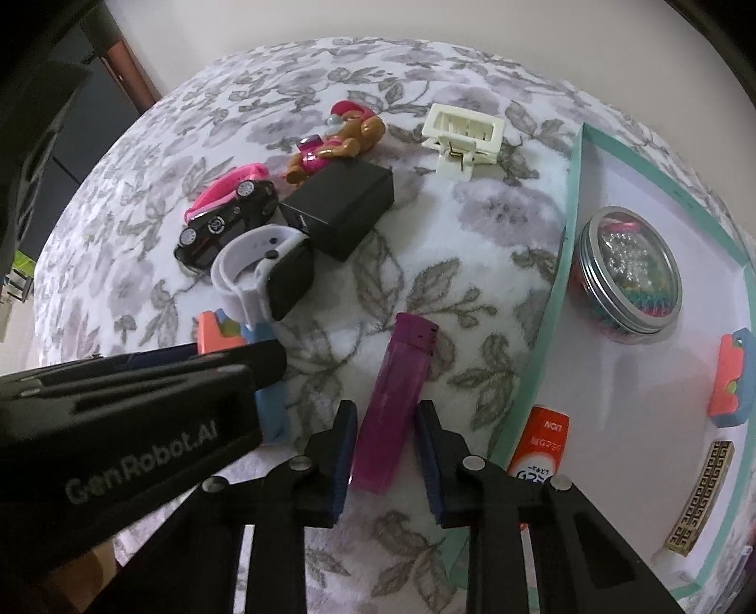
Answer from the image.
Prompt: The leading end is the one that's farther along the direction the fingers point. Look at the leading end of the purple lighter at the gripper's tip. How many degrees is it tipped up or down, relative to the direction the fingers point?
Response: 60 degrees up.

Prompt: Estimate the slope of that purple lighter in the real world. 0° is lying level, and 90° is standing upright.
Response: 1 degree.

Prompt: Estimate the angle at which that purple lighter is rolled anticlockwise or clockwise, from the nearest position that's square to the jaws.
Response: 19 degrees clockwise.

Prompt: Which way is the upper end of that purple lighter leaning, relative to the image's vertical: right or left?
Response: Right.

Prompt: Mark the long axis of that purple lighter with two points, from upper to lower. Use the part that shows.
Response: (418, 315) and (365, 491)

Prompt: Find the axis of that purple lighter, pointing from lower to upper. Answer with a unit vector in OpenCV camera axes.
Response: (0.29, -0.90, 0.33)

